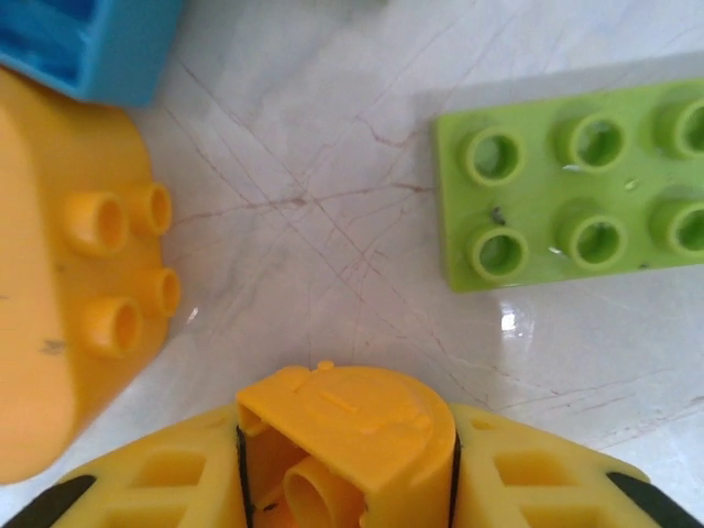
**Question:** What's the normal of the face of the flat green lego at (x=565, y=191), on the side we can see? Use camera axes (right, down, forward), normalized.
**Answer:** (-0.04, 0.22, -0.98)

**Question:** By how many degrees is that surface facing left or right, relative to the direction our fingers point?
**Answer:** 3 degrees left

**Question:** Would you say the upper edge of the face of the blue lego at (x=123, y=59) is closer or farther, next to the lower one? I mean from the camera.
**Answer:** closer

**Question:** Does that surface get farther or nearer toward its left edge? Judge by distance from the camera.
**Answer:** nearer

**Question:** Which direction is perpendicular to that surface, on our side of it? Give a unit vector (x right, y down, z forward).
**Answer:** (0.85, 0.51, 0.12)

